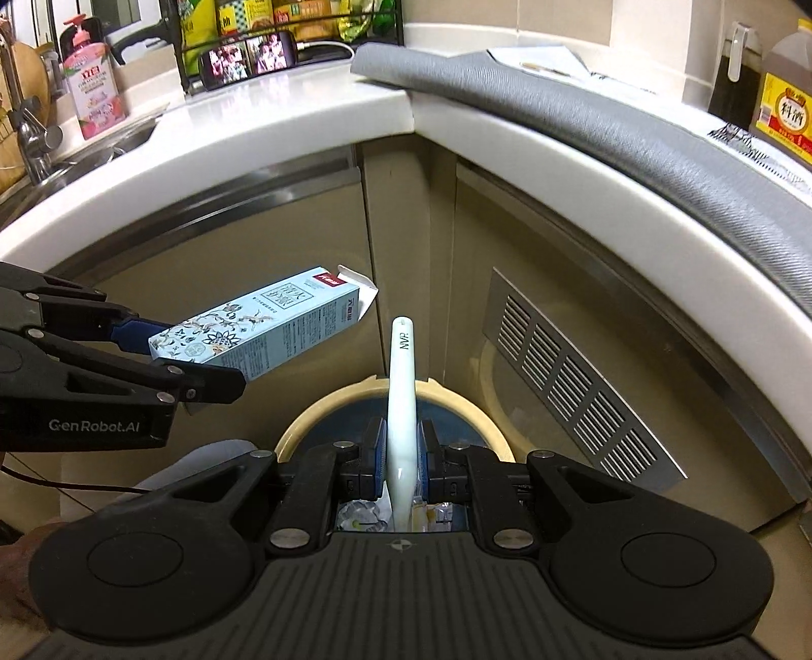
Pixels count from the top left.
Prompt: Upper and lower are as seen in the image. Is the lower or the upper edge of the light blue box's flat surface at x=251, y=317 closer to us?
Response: lower

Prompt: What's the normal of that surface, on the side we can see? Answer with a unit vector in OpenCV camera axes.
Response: x=0.20, y=-0.81, z=-0.55

